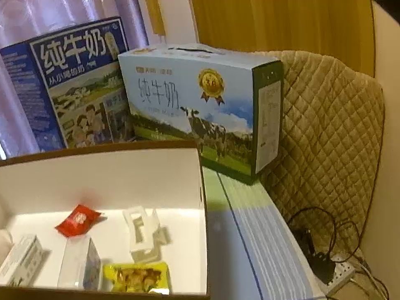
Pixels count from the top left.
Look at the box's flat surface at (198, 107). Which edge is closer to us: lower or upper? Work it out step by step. Normal (right, down, forward): x=-0.58, y=0.38, z=-0.72
Result: Upper
